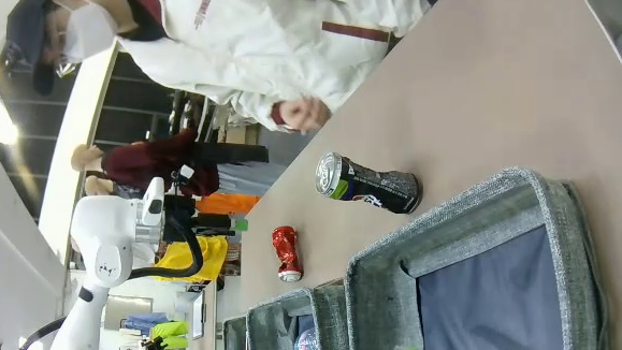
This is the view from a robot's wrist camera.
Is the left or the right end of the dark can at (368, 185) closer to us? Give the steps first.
Ends: left (315, 173); right (421, 197)
Axis, right to left (right, down, forward): x=-0.93, y=-0.19, z=-0.30
Result: Left
